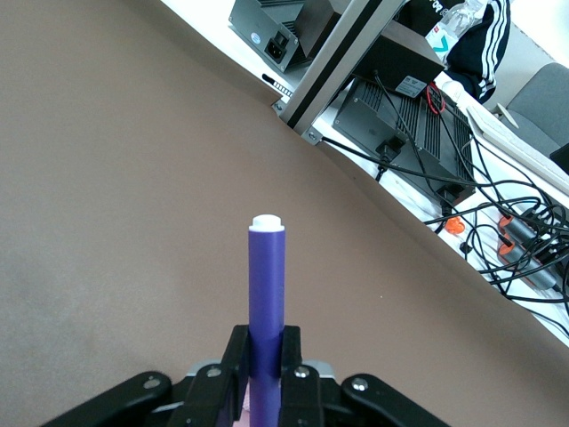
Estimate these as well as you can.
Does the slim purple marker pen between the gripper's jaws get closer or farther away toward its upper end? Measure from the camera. Closer.
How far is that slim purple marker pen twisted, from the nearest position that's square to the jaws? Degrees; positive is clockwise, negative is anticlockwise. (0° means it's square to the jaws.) 2
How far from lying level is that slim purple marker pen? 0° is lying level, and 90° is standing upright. 39°.
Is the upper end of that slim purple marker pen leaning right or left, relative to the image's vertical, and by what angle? 1° right.
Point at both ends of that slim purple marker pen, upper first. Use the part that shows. (268, 214) and (265, 426)
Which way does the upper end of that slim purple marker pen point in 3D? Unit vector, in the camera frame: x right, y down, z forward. [0.02, -0.99, -0.14]
